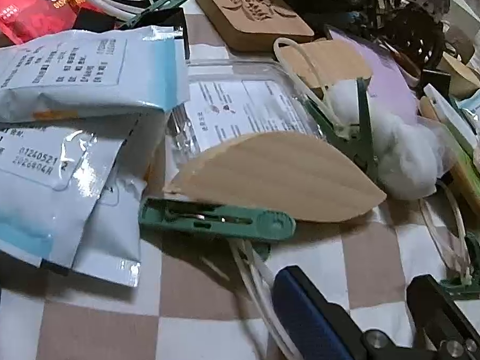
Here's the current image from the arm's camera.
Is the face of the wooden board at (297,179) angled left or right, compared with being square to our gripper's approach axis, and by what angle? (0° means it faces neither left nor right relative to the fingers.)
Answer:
7 degrees right
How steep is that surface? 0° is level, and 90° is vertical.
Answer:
35 degrees
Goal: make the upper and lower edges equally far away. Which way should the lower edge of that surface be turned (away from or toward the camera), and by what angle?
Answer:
turn it 7 degrees toward the camera
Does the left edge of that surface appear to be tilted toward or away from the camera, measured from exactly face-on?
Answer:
toward the camera
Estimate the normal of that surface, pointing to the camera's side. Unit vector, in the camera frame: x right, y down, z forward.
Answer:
x=0.45, y=0.09, z=-0.89
